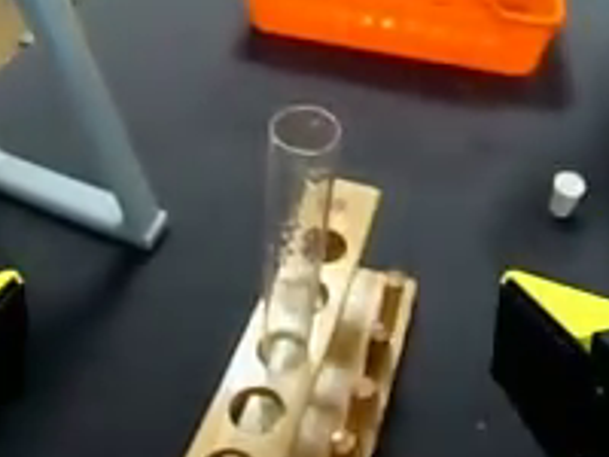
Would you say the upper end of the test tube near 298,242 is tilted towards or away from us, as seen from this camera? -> Towards us
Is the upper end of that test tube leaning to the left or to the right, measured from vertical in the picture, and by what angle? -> To the right by 4°
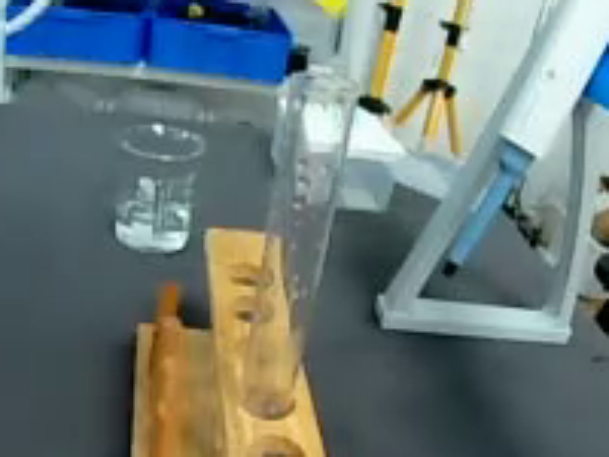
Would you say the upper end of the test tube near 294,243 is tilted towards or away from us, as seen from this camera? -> Towards us
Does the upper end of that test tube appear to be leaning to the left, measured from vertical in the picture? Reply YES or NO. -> NO
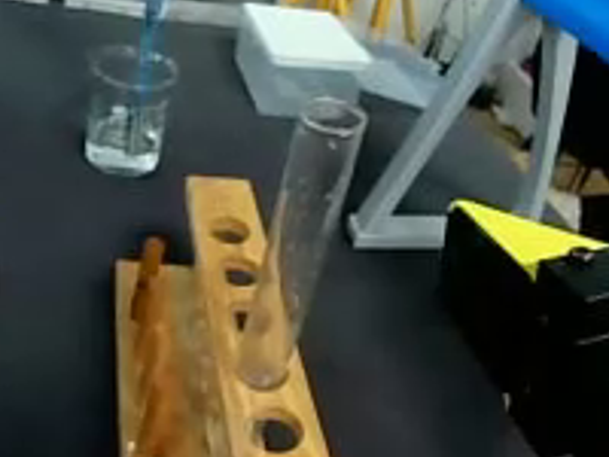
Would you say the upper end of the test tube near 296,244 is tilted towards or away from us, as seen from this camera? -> Towards us
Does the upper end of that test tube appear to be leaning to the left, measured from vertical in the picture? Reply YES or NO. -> NO
